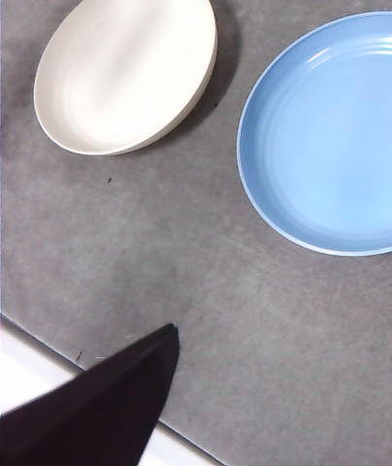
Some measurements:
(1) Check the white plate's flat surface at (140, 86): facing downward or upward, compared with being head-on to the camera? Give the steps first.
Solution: Normal (right, down, forward): [-0.51, -0.26, -0.82]
Result: upward
